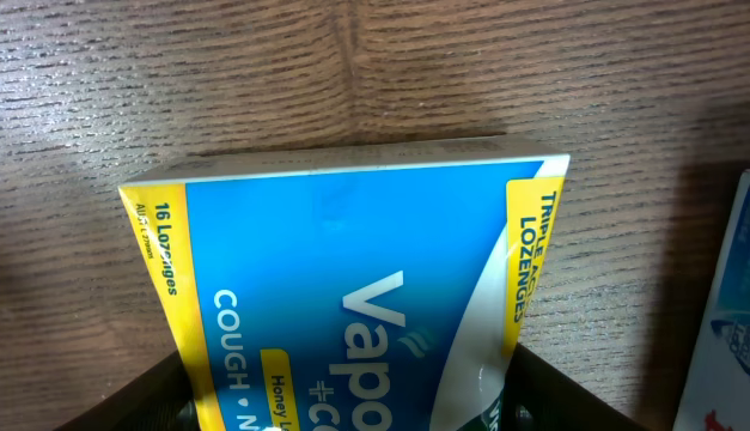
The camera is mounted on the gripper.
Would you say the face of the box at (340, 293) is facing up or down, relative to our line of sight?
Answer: down
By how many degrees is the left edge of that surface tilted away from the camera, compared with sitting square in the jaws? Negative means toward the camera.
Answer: -1
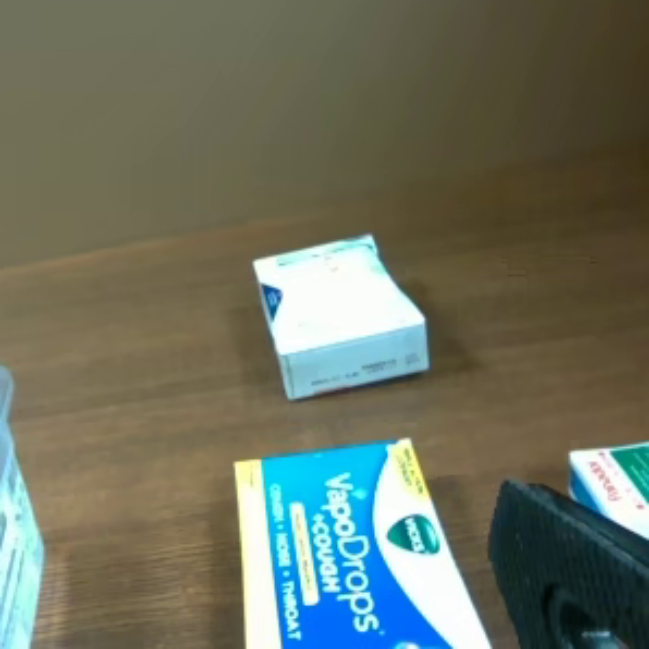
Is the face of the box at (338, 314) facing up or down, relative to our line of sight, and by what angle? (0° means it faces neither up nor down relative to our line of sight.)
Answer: 52 degrees up
